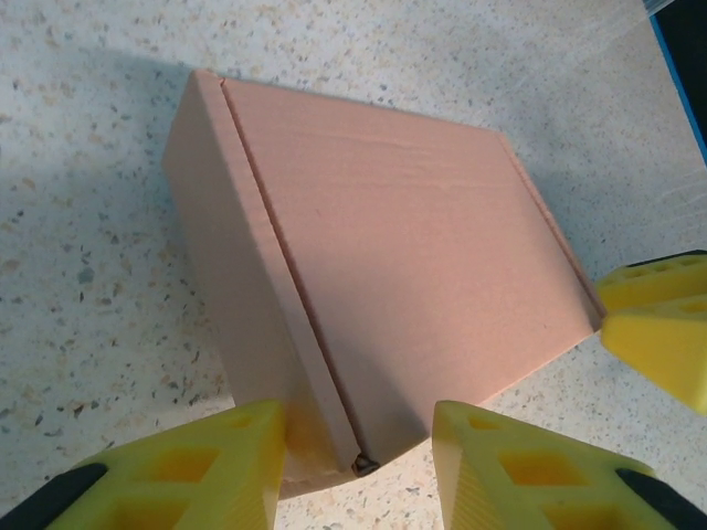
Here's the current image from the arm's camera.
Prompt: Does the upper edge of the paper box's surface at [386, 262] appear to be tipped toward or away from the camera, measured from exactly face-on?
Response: Away.

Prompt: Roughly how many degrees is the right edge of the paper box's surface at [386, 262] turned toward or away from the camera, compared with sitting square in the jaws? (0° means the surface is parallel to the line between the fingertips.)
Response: 35 deg away.

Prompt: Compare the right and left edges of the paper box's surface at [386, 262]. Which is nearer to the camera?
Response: Left.

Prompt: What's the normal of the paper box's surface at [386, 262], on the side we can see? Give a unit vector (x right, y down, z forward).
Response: (0.55, -0.44, -0.70)

